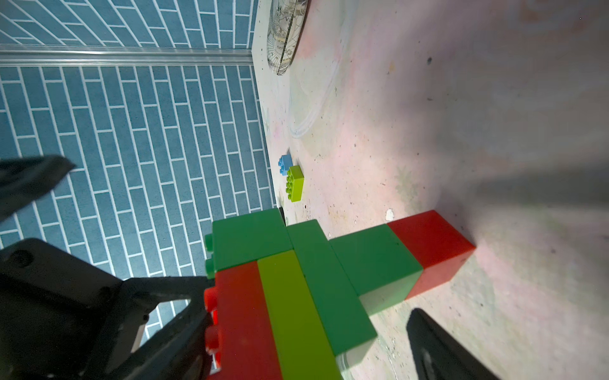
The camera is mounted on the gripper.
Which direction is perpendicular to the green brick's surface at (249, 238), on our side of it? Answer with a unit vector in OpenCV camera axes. [0.05, -0.76, -0.64]
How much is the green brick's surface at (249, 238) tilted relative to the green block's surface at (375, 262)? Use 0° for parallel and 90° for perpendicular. 1 degree
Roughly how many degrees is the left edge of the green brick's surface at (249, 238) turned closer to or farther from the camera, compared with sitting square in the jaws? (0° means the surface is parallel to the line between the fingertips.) 3 degrees closer
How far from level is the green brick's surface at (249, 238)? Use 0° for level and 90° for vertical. 89 degrees
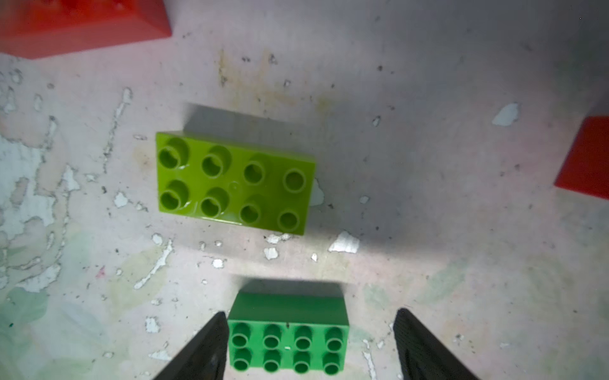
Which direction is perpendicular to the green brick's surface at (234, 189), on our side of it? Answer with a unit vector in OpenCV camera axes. [0.01, 0.29, -0.96]
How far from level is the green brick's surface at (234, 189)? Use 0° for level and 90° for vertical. 1 degree
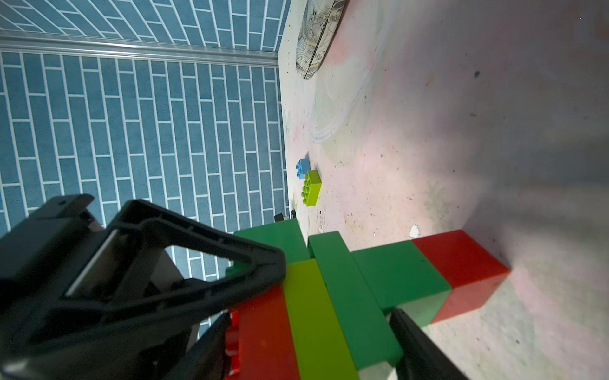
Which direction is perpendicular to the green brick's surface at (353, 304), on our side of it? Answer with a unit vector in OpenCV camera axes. [0.06, -0.83, -0.55]
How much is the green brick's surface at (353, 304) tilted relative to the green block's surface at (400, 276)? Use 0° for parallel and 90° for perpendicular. 1 degree
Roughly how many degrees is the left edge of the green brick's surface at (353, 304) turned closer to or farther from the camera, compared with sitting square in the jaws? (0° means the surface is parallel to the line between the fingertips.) 4 degrees closer
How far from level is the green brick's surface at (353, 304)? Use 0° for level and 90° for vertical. 88 degrees
